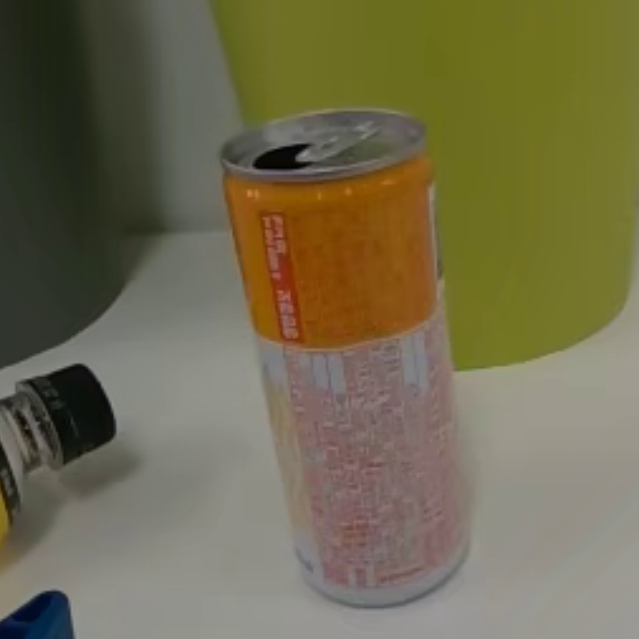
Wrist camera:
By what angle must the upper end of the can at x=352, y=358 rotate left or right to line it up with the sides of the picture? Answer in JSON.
{"turn": "right", "degrees": 8}
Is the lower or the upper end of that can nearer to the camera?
upper
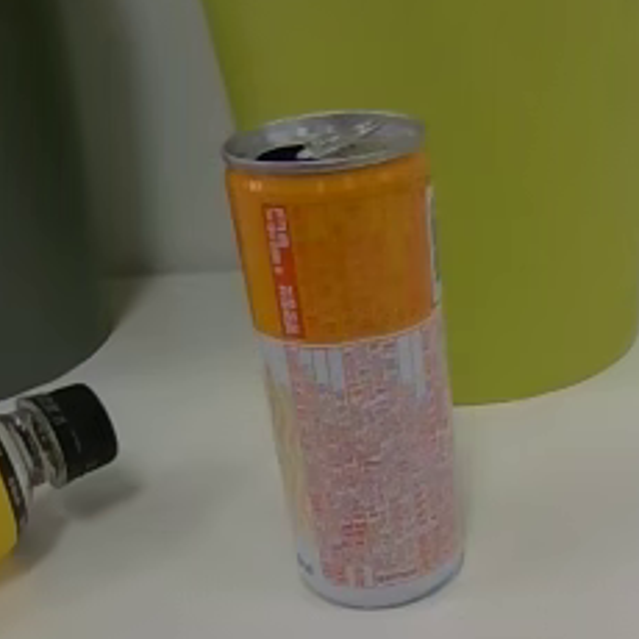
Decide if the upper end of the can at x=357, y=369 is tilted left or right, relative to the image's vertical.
left
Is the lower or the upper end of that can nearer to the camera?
upper
